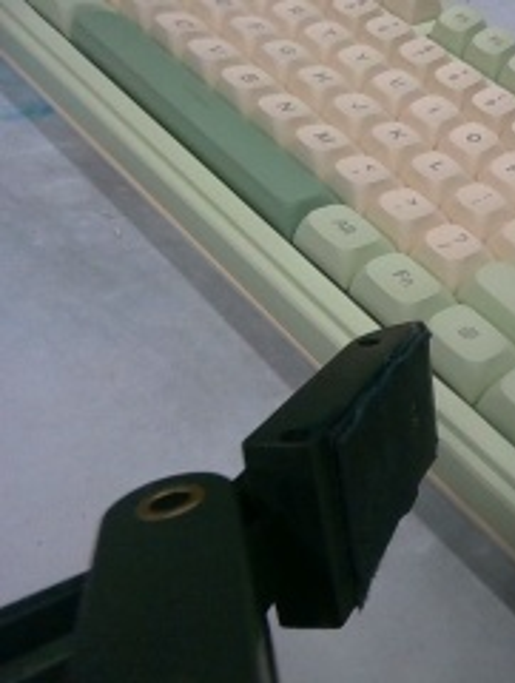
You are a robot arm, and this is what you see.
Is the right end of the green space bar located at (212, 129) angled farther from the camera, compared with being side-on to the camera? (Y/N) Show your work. Ends: right (319, 219); left (74, 13)
Axis, left to right (right, down, forward): [0.53, 0.58, -0.62]
Result: N
